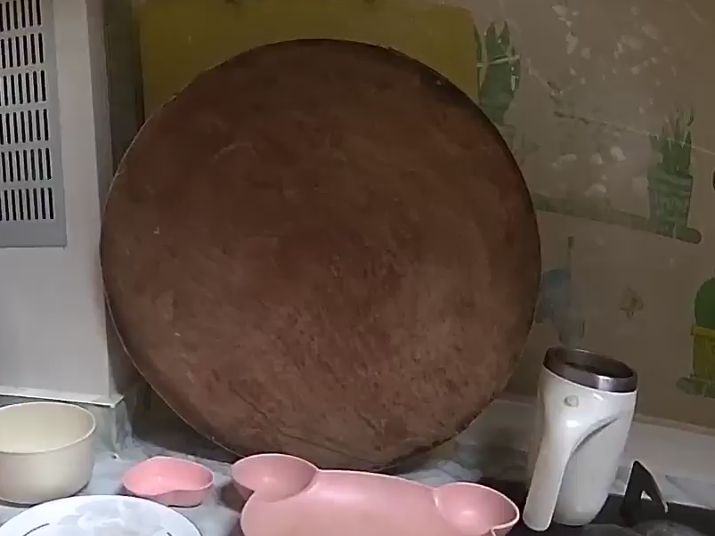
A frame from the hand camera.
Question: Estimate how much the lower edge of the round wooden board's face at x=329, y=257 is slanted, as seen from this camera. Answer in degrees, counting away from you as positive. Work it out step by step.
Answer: Normal (right, down, forward): x=0.10, y=0.19, z=-0.98
Result: 10

